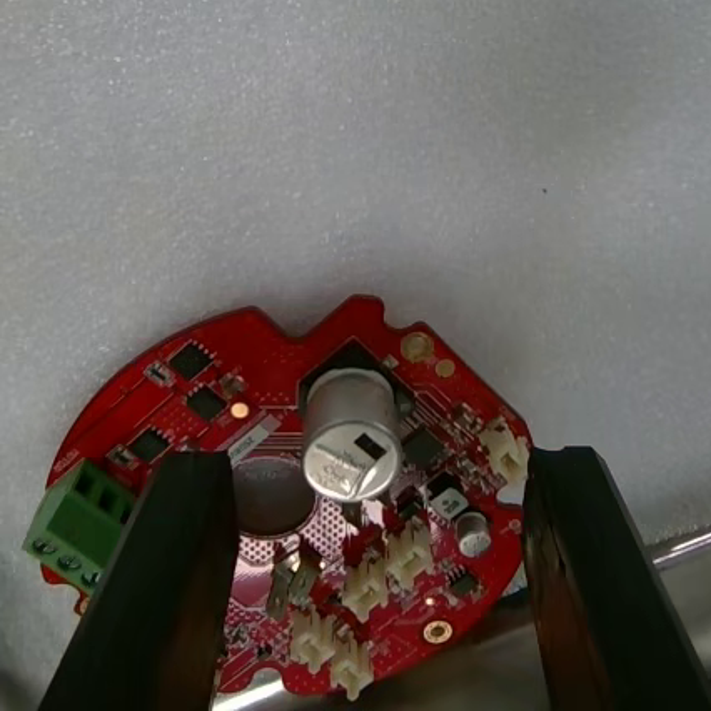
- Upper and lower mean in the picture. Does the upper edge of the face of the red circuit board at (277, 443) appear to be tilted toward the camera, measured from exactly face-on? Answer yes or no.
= yes
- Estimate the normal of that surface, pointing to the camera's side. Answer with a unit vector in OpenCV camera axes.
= x=0.05, y=0.51, z=-0.86
